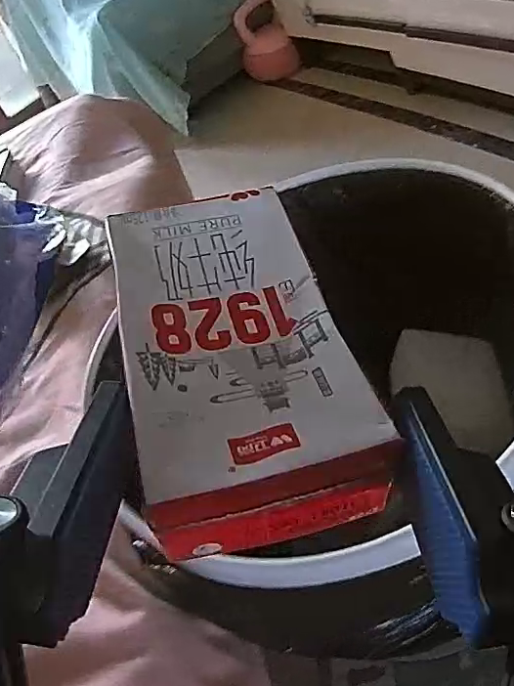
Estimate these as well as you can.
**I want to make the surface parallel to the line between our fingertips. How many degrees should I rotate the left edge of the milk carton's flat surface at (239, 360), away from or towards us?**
turn it 2° away from us

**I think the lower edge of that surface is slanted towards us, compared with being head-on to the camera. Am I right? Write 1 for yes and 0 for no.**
1

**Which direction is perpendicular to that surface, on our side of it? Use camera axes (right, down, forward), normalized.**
[0.03, -0.60, -0.80]

